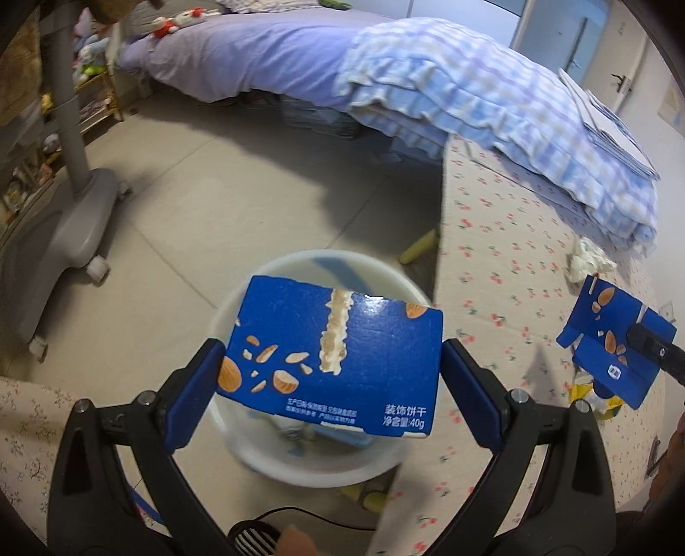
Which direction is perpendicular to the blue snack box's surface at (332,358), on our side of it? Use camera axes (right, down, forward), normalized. x=0.05, y=-0.48, z=-0.88
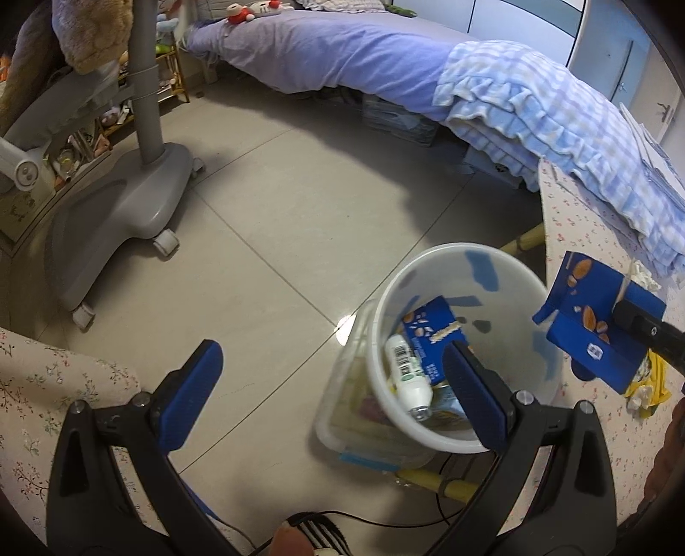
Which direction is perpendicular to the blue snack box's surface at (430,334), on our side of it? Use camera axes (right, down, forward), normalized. x=-0.30, y=-0.49, z=-0.82
